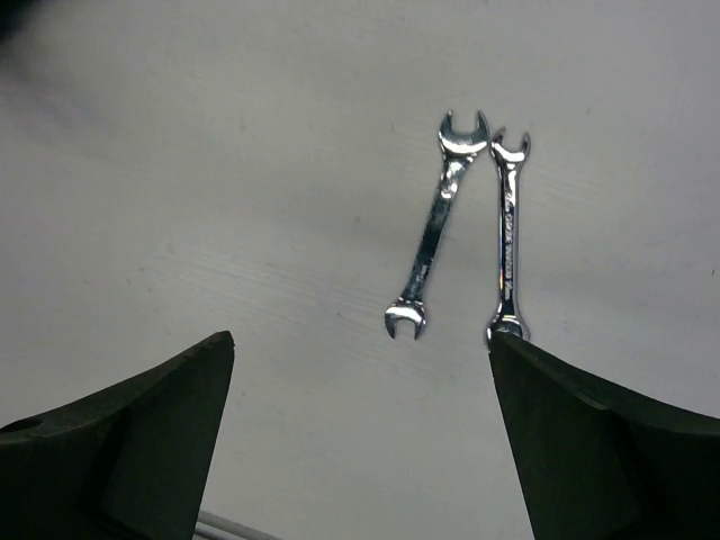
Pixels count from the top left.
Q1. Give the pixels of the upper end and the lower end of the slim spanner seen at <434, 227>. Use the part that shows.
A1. <472, 108> and <398, 339>

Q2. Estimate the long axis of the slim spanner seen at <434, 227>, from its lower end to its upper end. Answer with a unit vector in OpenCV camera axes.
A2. [0.28, -0.94, -0.19]

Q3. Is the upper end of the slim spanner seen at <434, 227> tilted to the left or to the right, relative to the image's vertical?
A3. right

